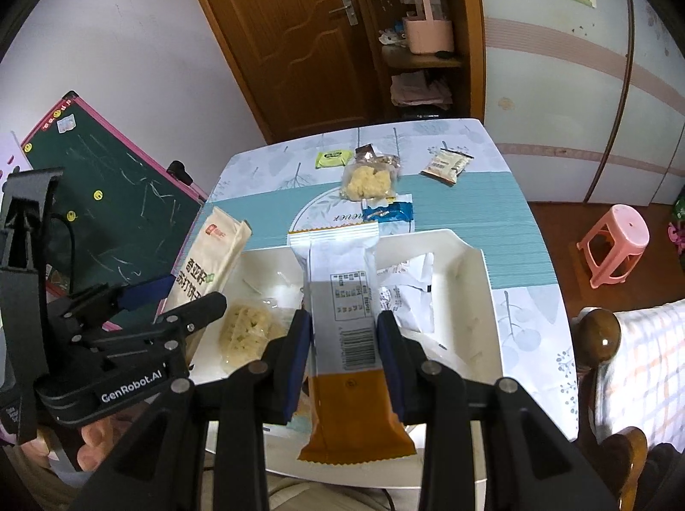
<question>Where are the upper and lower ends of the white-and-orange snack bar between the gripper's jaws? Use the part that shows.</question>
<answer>x=331, y=226 and x=362, y=464</answer>
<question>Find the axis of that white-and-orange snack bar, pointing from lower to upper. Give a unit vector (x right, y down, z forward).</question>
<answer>[-0.12, -0.87, 0.48]</answer>
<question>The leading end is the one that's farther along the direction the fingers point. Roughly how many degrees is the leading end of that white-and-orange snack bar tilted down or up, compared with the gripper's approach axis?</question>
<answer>Up by 45°.</answer>
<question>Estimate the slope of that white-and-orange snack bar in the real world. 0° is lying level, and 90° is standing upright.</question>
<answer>7°.</answer>
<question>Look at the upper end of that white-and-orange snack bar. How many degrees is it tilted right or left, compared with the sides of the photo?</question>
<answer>Left by 8°.</answer>
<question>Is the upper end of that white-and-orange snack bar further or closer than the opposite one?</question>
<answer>Further.</answer>
